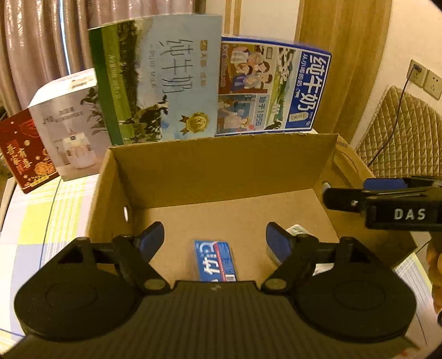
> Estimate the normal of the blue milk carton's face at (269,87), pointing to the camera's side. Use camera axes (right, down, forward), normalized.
[0.25, 0.70, -0.66]
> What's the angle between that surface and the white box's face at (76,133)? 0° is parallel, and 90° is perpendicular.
7 degrees
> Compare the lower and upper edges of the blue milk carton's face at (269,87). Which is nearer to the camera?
the upper edge
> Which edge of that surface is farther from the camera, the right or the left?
the right edge
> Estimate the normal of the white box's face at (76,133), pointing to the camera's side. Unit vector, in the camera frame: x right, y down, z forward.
[0.36, 0.70, -0.62]
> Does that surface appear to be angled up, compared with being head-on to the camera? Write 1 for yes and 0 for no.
0
